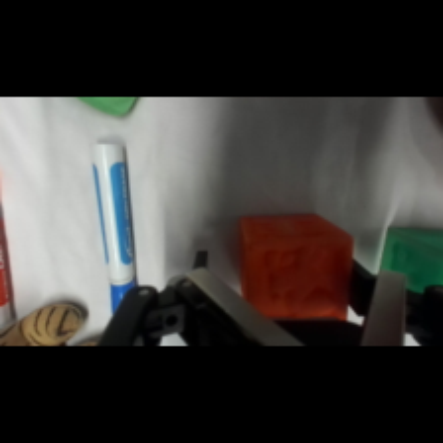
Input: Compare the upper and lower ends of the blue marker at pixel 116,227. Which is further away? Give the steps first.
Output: Ends: upper 107,144; lower 125,308
Axis, lower to upper (right, down, forward): (0.01, -0.97, -0.24)
Result: lower
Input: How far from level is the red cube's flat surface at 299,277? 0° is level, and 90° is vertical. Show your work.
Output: Normal (right, down, forward): (0.01, 0.20, -0.98)
Up: (-0.01, 0.23, -0.97)
Result: 2 deg
